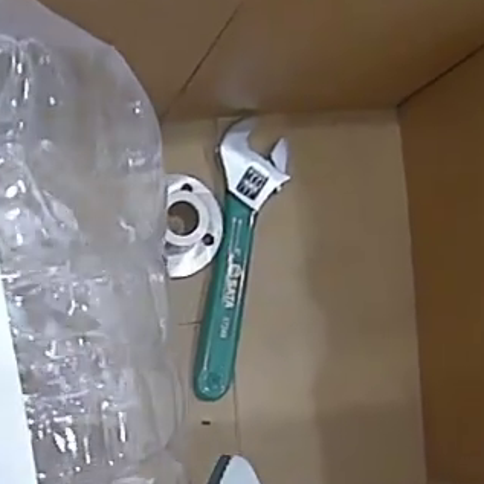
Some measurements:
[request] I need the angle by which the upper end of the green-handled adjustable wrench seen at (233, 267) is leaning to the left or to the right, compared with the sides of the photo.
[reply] right by 12 deg
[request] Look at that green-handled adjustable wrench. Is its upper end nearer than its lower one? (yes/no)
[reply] no
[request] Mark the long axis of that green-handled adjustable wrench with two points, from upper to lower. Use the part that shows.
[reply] (264, 121) and (204, 399)
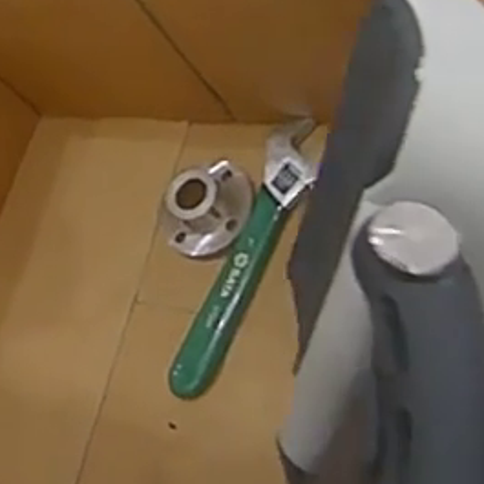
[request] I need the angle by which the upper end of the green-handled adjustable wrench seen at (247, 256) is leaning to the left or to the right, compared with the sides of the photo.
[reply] right by 25 deg
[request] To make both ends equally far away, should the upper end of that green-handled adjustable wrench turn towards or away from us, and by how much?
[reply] turn it towards us by 7 deg
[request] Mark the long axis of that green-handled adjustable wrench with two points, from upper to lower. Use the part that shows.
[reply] (310, 121) and (180, 397)
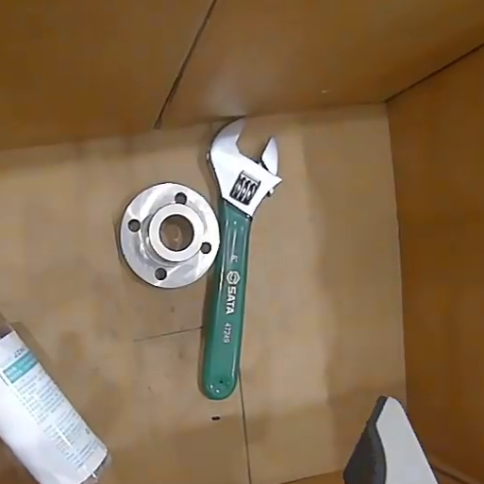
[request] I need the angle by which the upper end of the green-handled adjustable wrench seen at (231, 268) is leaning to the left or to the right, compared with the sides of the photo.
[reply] right by 7 deg
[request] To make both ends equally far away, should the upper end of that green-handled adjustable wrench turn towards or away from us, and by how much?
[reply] turn it towards us by 1 deg
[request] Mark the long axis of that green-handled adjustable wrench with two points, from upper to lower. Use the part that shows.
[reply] (249, 119) and (214, 399)
